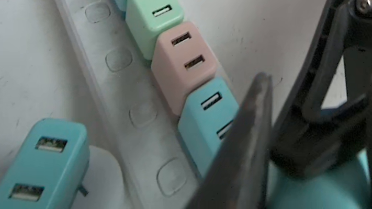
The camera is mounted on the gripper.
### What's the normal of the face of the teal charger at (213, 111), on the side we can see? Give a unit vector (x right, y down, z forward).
(0.06, -0.38, -0.92)

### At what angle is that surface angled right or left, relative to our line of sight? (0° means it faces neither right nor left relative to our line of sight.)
7 degrees right.

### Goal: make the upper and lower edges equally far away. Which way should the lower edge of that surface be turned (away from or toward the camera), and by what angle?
Turn it 21 degrees away from the camera.

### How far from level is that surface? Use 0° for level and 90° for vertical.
2 degrees.

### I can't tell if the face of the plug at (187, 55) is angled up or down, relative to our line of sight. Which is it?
Up.

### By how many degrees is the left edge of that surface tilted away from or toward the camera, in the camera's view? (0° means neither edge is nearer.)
5 degrees toward the camera.

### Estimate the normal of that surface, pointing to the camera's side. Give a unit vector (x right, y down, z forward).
(0.08, -0.39, -0.92)

